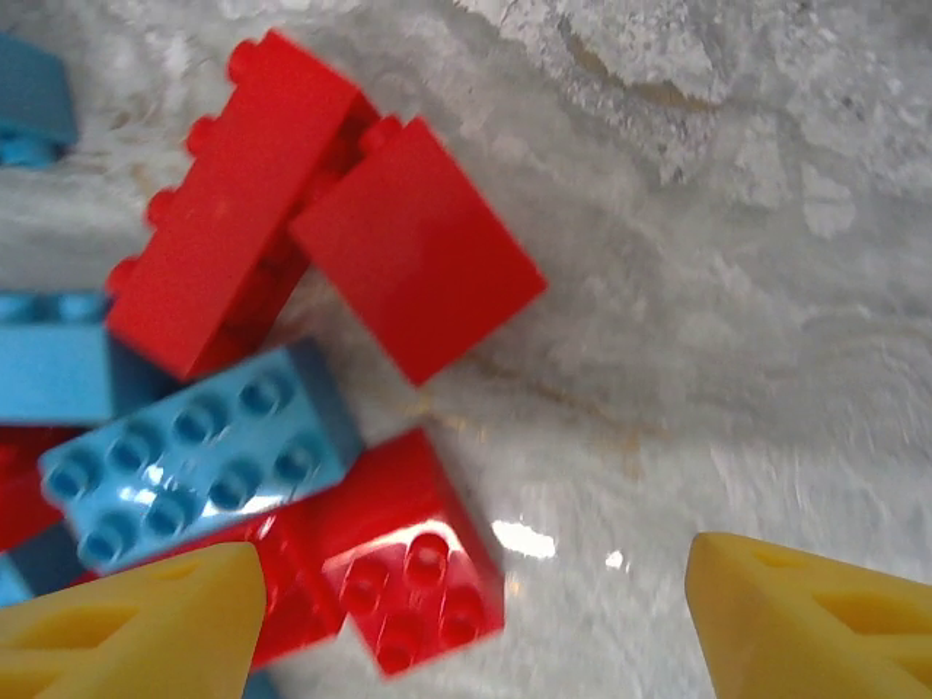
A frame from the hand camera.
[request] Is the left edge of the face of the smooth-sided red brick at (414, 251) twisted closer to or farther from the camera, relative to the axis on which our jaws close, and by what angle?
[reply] Farther by 3°
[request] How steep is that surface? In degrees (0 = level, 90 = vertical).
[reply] 1°
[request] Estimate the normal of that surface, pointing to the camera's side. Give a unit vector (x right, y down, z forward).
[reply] [-0.05, 0.17, -0.98]
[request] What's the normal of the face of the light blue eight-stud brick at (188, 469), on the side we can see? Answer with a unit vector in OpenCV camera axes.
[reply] [-0.05, 0.15, -0.99]
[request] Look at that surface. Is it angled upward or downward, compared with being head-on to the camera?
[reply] Down
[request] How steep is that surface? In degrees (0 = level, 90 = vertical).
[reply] 1°
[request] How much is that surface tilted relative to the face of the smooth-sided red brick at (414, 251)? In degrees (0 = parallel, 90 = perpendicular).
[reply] 1°
